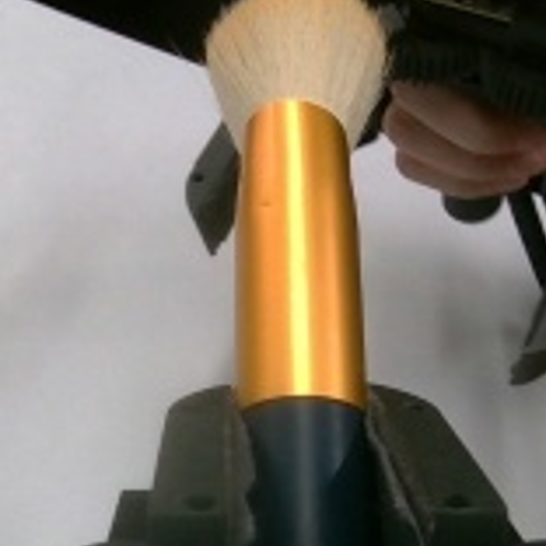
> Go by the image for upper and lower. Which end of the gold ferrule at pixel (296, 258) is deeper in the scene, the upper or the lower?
the upper end
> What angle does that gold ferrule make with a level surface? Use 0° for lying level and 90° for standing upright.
26 degrees
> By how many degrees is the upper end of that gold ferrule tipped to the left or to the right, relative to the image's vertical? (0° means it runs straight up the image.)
0 degrees
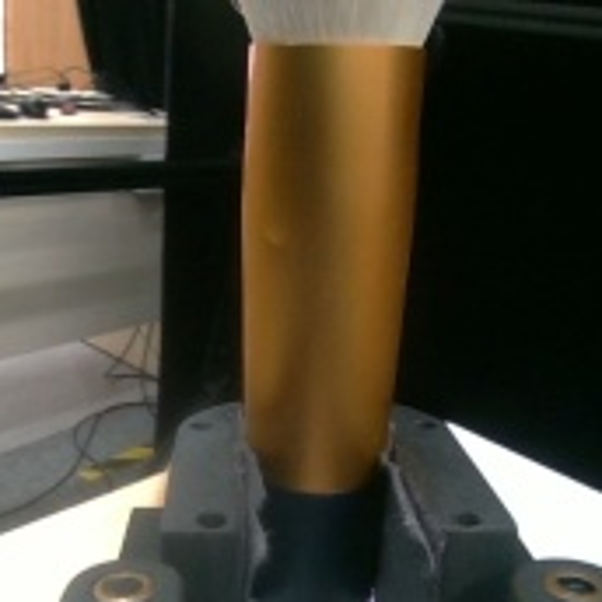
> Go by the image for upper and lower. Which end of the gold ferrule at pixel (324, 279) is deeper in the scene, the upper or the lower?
the lower end
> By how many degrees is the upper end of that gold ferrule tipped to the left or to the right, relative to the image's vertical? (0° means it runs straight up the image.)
to the right by 2 degrees
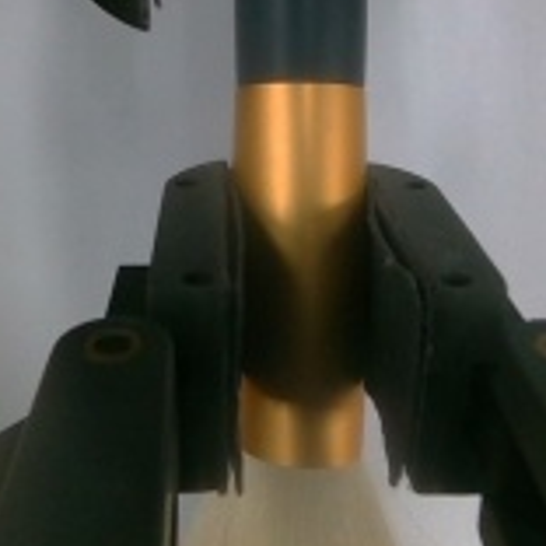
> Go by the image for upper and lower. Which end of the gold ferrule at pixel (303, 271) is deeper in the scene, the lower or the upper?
the lower end
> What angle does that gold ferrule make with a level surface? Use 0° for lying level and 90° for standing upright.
9 degrees
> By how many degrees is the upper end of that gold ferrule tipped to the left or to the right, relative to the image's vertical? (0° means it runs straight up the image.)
to the right by 1 degree
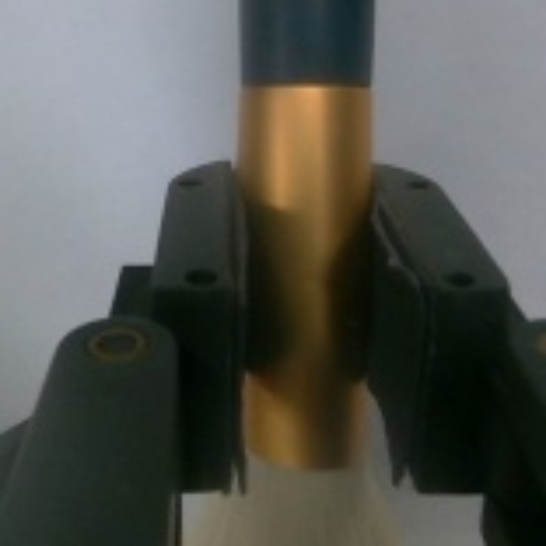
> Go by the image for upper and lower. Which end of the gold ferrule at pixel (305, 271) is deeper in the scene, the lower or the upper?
the lower end
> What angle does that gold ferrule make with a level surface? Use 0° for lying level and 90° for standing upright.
19 degrees
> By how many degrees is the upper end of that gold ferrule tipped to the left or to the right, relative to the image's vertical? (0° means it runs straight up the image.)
to the right by 1 degree
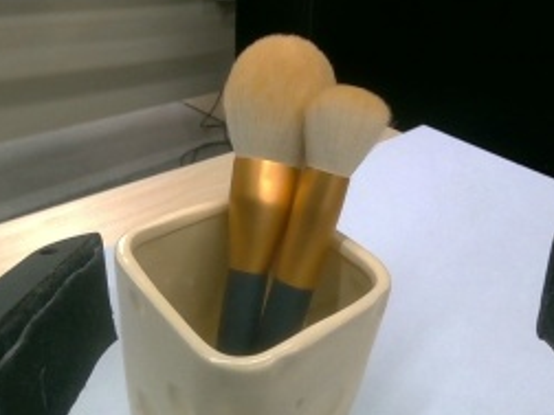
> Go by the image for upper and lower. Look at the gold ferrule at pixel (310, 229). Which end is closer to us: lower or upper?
the upper end
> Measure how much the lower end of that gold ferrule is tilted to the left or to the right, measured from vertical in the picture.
to the left by 16 degrees
